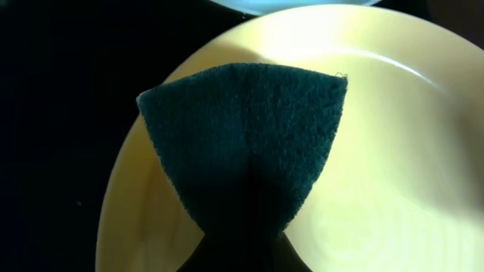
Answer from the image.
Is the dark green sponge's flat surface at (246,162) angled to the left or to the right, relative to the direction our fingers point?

left

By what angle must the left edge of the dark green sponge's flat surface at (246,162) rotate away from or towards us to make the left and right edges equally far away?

turn it towards us by 7 degrees

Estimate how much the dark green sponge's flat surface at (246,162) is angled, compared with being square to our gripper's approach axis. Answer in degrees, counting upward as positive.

24

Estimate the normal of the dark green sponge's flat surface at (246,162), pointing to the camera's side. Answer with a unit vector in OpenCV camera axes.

(-0.15, 0.04, -0.99)

